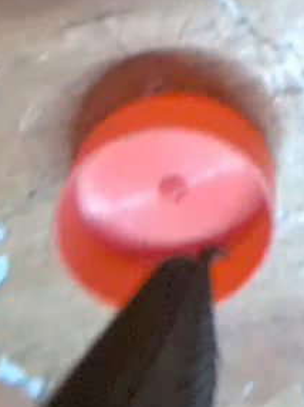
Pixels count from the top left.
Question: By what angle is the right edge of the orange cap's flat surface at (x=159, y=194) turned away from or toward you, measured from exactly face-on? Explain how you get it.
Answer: Normal (right, down, forward): x=-0.10, y=0.71, z=-0.70
Result: 8° toward me.

